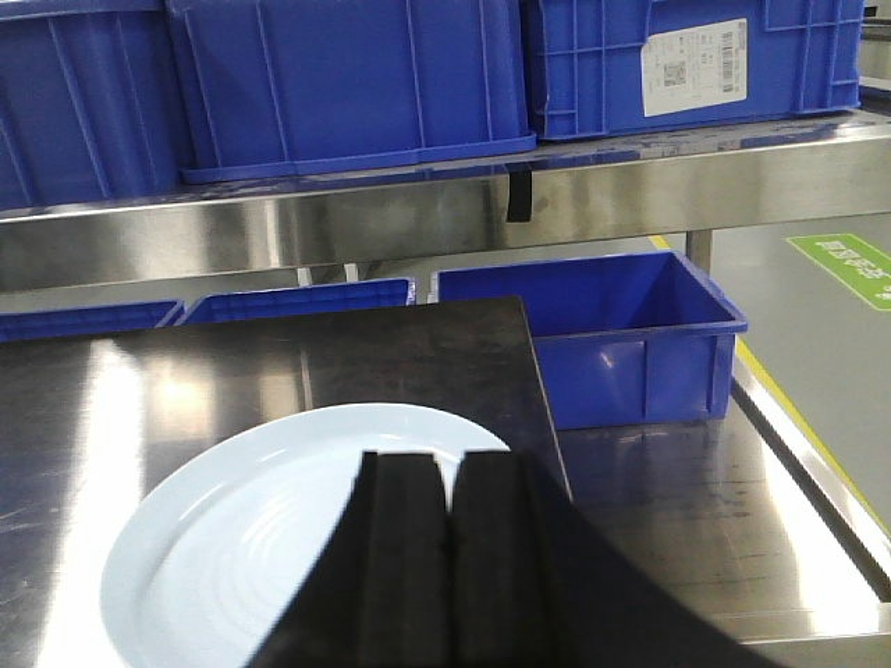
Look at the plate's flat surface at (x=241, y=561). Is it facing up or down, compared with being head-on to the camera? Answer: Up.
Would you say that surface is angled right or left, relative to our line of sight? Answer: Left.
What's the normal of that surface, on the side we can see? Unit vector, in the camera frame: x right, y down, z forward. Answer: [-0.08, -0.89, -0.45]
